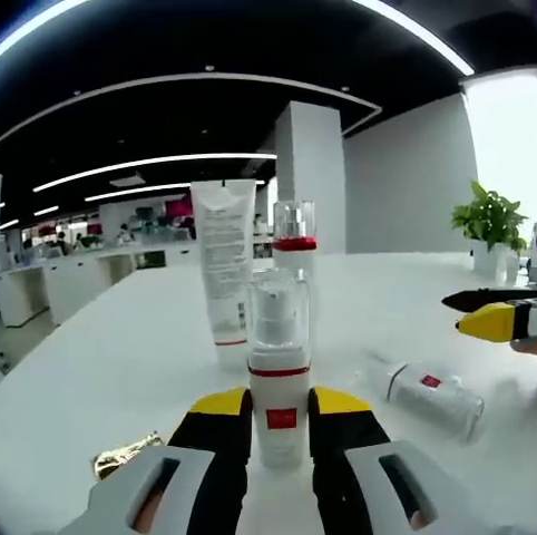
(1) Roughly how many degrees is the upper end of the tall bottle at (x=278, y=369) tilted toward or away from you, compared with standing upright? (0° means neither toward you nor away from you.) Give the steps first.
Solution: Ends: upper (x=277, y=269); lower (x=278, y=467)
Axis, lower to upper (right, down, forward): [-0.02, -0.98, -0.18]
Up: [-0.04, -0.98, -0.17]
Result: 0°.
